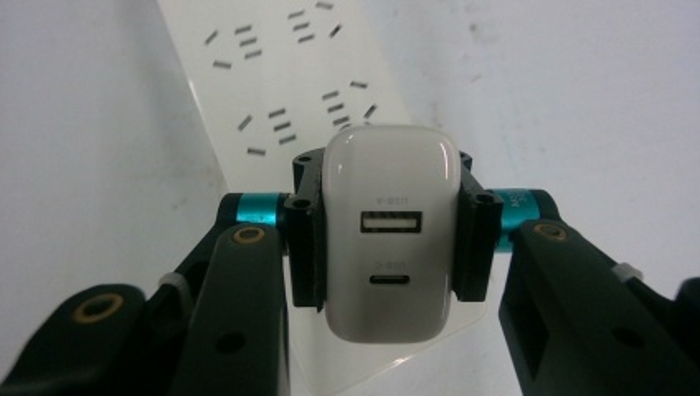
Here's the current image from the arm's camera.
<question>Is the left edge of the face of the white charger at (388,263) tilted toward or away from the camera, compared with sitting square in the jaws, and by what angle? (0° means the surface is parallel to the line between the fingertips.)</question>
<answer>0°</answer>
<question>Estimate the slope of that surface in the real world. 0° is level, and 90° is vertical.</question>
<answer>23°</answer>
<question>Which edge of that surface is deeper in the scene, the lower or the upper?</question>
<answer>lower</answer>
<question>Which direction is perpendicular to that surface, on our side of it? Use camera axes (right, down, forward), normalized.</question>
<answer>[0.01, 0.22, -0.98]</answer>
